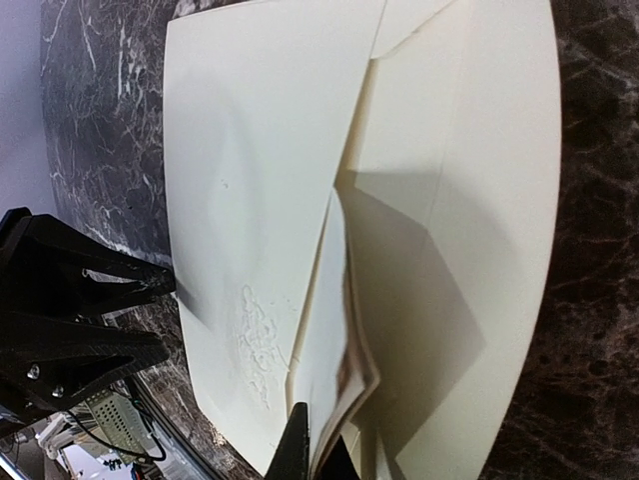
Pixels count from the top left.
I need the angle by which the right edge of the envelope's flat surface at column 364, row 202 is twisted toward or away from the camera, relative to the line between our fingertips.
40 degrees toward the camera

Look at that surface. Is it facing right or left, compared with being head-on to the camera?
left

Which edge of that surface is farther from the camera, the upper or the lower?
the lower edge

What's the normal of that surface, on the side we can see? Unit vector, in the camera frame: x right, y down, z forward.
x=-0.63, y=0.29, z=-0.73

